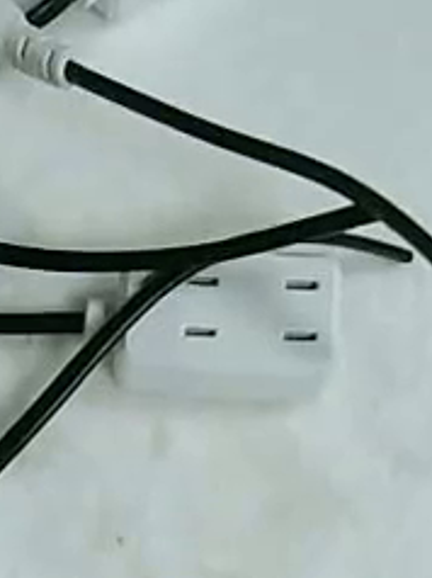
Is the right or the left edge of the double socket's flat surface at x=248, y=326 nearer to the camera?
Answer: The left edge
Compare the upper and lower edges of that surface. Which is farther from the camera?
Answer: The upper edge
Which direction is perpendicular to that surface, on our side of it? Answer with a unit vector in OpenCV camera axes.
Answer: (0.10, -0.38, -0.92)
